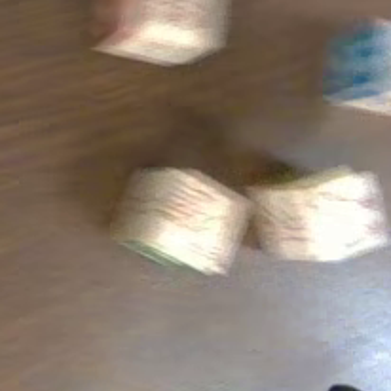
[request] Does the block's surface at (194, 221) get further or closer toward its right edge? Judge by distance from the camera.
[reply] further
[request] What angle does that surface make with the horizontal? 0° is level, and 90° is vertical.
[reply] 2°
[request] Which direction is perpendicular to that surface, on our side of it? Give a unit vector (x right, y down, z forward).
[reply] (0.48, -0.01, -0.88)
